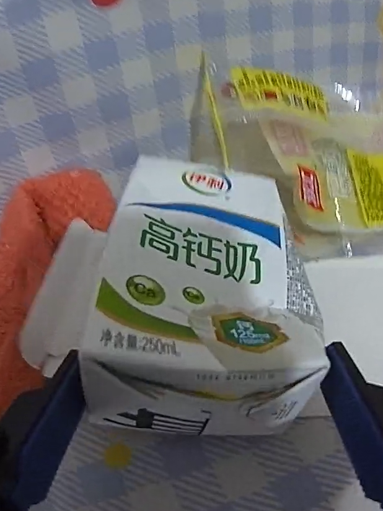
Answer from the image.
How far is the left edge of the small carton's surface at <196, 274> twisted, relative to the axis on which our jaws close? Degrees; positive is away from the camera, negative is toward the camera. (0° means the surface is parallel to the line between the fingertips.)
-14
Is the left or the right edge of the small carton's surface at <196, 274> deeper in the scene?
The right edge
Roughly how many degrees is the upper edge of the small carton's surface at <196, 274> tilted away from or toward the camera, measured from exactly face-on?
42 deg away from the camera
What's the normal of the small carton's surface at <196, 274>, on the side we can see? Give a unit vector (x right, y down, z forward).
[0.23, -0.69, -0.69]
